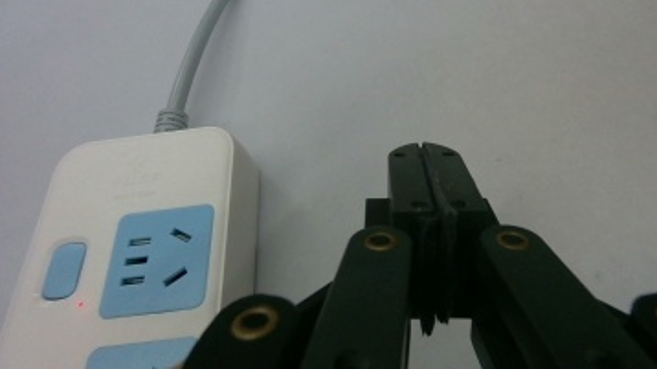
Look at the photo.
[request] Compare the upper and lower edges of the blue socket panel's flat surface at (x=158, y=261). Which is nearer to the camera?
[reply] the lower edge
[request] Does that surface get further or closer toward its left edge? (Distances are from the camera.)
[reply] further
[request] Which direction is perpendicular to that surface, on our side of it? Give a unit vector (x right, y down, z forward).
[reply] x=-0.21, y=-0.39, z=-0.90
